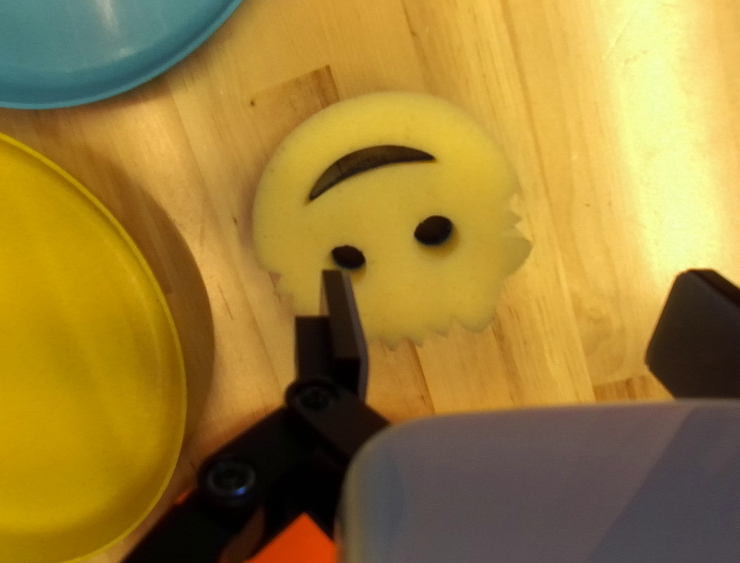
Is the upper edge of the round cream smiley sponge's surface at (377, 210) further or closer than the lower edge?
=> Closer.
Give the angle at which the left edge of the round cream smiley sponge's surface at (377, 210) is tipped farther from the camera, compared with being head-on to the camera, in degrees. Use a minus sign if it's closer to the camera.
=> 0
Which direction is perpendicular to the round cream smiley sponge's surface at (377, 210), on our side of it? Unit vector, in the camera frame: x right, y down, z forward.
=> (-0.01, 0.30, -0.95)
